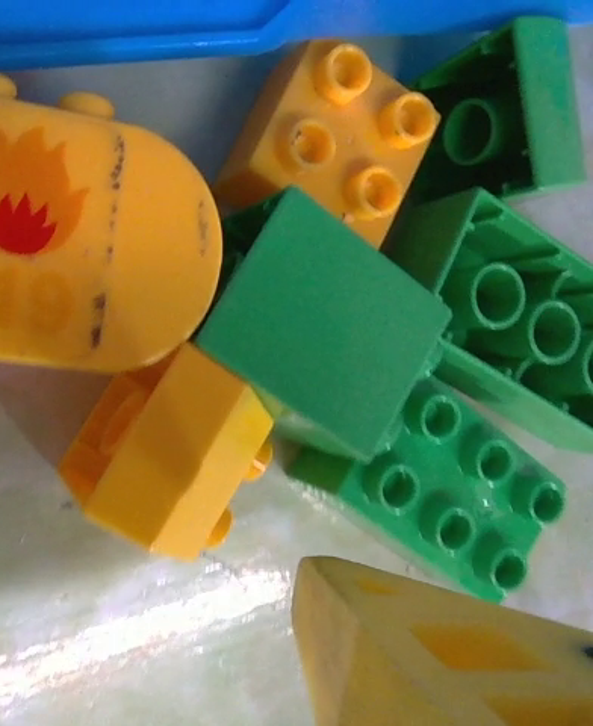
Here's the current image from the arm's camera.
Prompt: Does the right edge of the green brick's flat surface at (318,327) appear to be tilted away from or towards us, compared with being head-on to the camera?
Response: away

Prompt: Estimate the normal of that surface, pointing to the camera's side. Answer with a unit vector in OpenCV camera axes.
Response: (0.50, 0.04, -0.86)

